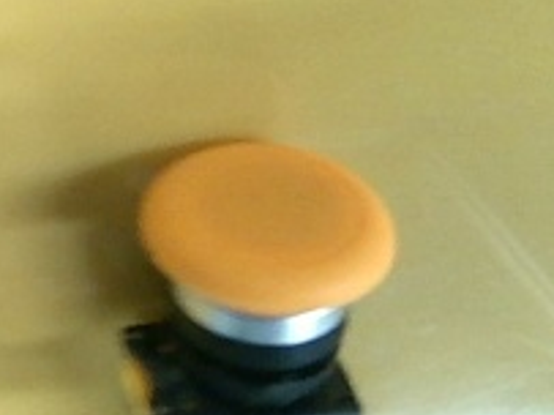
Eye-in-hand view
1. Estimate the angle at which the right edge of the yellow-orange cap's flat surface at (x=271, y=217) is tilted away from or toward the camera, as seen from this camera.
10° away from the camera
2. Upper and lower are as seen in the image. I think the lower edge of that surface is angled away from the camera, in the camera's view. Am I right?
Nope
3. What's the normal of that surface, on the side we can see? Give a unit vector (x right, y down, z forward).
x=0.14, y=-0.64, z=-0.76
